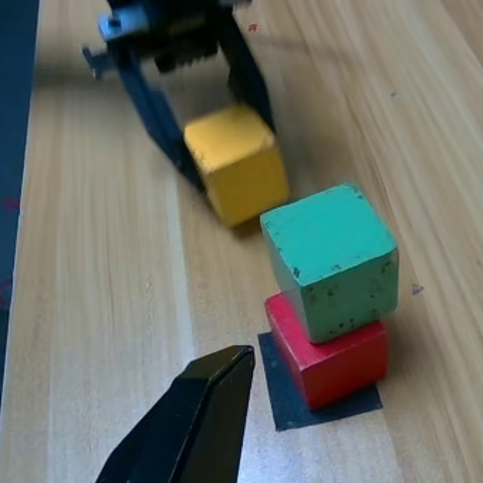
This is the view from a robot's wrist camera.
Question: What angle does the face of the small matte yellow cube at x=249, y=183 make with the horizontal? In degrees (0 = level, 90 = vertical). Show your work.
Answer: Normal (right, down, forward): [0.37, 0.57, -0.74]
Up: [-0.20, -0.68, -0.70]
Result: 86°

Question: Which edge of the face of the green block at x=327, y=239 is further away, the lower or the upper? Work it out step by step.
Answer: Normal (right, down, forward): [-0.23, -0.69, -0.68]
Result: Upper

